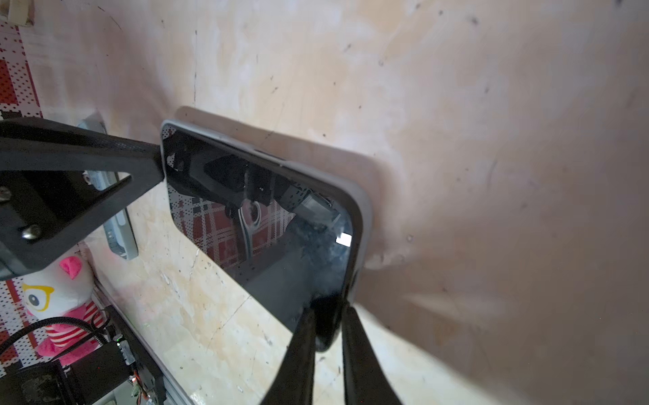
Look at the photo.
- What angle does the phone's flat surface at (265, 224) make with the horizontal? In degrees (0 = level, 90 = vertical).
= 1 degree
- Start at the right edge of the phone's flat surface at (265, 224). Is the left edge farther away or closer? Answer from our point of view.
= farther away
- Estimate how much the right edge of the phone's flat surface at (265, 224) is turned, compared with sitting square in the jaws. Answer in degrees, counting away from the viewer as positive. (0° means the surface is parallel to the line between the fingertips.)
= -34
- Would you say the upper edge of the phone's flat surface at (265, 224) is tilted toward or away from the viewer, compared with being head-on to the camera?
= toward
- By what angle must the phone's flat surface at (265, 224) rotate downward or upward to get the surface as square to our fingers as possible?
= turn it 12 degrees down
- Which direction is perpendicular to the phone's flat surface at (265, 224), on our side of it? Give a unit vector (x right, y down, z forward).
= [-0.56, 0.23, -0.80]
